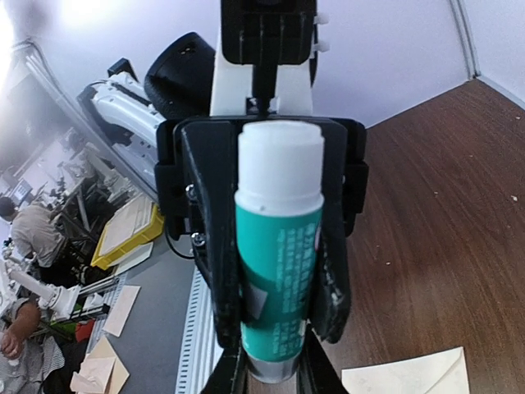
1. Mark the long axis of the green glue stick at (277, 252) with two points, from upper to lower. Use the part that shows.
(281, 120) and (270, 383)
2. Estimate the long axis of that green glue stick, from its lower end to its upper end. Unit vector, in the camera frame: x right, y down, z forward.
[0.01, -0.94, -0.33]
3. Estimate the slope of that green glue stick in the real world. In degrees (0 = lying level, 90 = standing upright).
52 deg
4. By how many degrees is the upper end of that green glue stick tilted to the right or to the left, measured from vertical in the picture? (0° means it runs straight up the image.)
2 deg to the right
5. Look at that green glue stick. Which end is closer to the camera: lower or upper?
the upper end
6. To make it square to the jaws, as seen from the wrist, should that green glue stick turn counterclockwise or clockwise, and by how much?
turn it 2 deg counterclockwise
